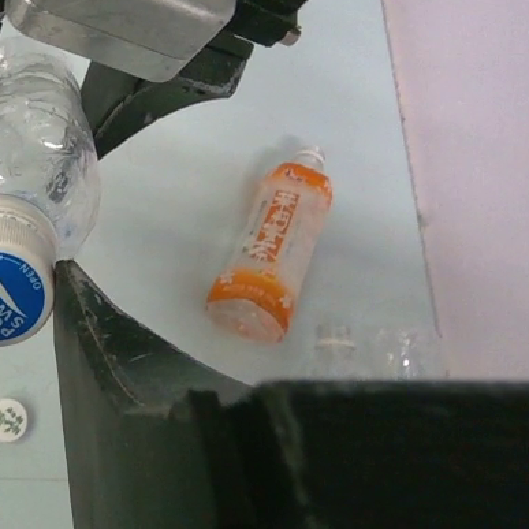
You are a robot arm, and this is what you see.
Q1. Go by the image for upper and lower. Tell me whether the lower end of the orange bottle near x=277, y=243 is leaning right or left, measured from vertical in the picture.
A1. left

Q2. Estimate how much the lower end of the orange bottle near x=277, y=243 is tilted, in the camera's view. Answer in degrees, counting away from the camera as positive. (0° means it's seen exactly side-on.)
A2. -38

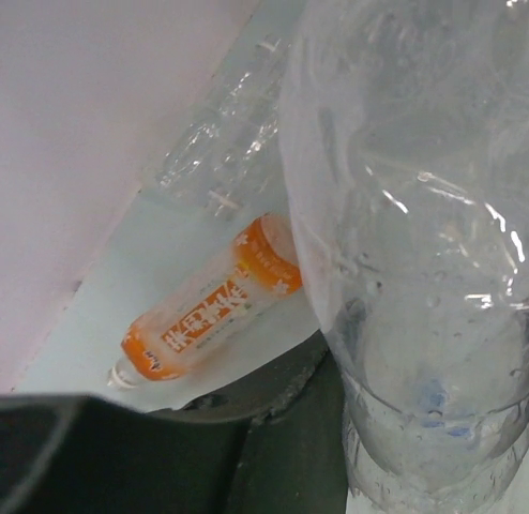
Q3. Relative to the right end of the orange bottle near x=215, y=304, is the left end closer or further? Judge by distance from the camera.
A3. further

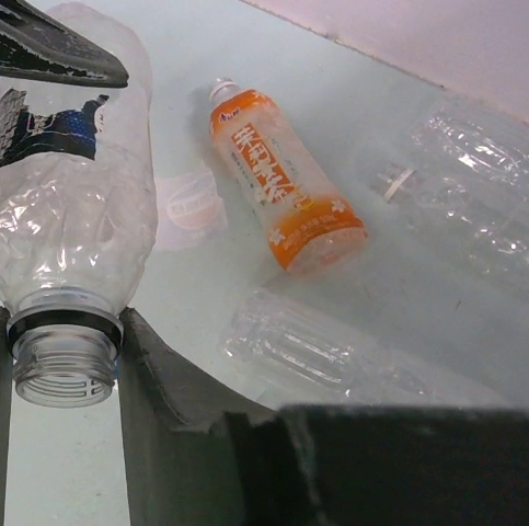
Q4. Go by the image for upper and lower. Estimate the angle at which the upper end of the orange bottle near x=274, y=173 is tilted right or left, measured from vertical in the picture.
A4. 31° left

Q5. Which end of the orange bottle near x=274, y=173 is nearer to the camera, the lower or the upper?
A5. the lower end

